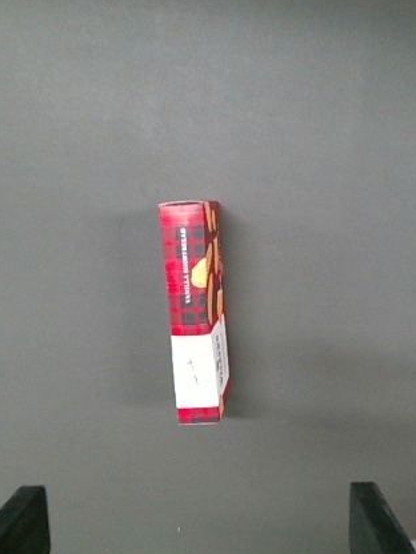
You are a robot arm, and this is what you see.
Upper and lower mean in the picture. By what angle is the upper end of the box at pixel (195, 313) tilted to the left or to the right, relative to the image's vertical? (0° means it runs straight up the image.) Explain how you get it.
Ends: upper (184, 201); lower (206, 423)
Result: 6 degrees left
